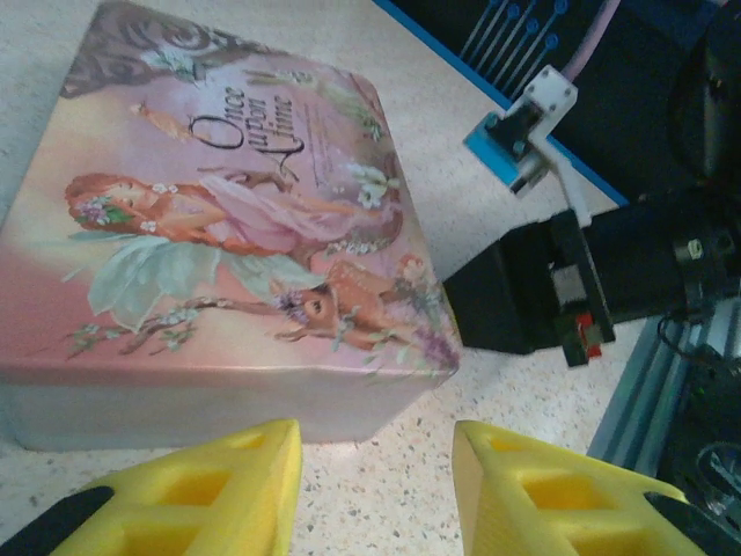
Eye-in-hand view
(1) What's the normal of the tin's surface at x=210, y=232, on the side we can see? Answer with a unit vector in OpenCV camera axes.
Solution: (0.38, -0.59, -0.71)
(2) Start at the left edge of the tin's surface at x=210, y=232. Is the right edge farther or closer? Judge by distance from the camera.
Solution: Farther.
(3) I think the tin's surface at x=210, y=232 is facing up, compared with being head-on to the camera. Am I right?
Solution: Yes.
